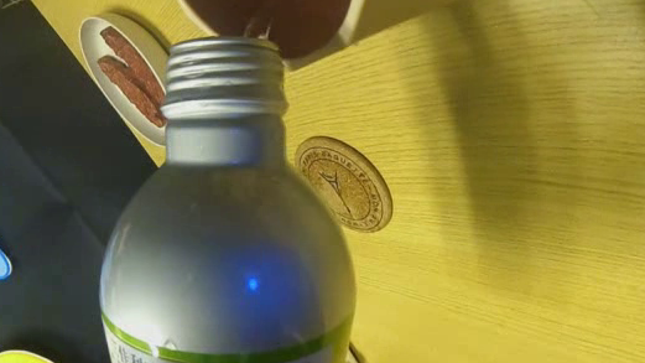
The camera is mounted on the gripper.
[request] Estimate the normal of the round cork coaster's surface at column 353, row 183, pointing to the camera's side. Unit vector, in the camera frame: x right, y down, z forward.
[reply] (-0.61, 0.55, -0.57)
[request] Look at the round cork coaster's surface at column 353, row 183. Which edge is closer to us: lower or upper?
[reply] the upper edge
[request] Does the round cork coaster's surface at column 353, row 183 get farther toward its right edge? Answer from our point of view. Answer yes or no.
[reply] no
